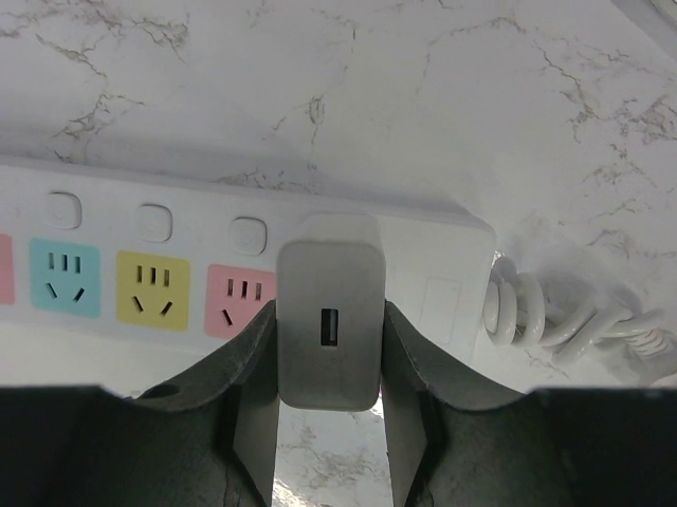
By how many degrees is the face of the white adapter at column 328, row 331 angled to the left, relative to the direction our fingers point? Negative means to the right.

3

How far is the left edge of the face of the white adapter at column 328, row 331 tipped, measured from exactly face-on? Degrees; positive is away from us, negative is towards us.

3

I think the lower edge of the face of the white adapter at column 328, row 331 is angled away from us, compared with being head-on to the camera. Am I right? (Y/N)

Y

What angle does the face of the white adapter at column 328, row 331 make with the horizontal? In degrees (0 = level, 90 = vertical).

3°

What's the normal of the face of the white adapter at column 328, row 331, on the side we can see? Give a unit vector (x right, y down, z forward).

(-0.03, 0.17, -0.99)

